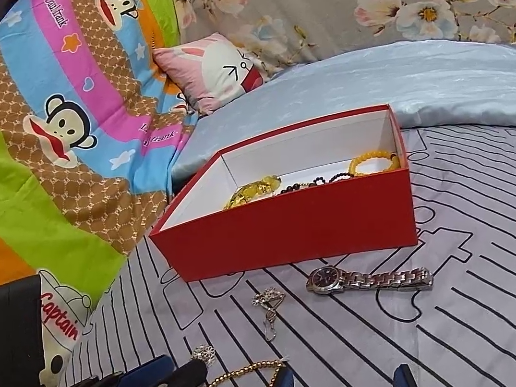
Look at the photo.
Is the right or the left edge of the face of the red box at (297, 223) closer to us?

right

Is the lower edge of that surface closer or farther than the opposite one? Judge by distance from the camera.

farther

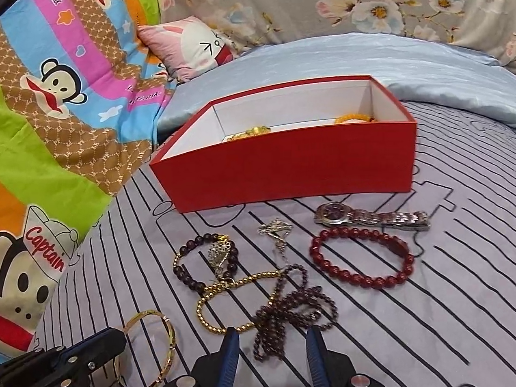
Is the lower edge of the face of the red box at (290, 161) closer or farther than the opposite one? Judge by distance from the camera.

farther

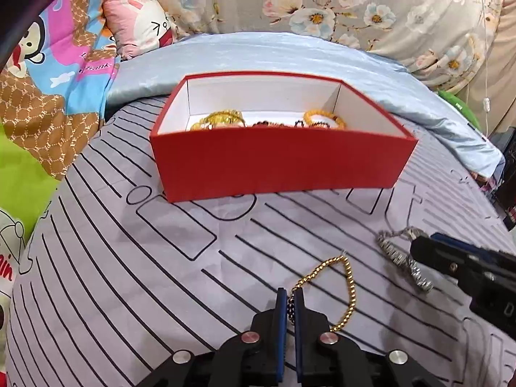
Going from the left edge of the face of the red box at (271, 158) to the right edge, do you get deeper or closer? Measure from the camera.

deeper

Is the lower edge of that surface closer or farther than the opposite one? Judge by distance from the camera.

farther

